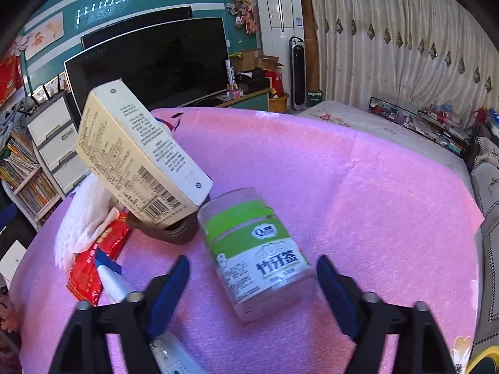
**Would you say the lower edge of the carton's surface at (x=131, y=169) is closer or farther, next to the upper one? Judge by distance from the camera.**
Farther

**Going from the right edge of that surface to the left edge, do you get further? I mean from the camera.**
Yes

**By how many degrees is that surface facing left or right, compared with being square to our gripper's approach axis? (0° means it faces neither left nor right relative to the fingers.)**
Left by 12 degrees

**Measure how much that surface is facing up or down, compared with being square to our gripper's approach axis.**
Down by 27 degrees

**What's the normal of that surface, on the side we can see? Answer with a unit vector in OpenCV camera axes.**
[-0.20, 0.58, -0.79]

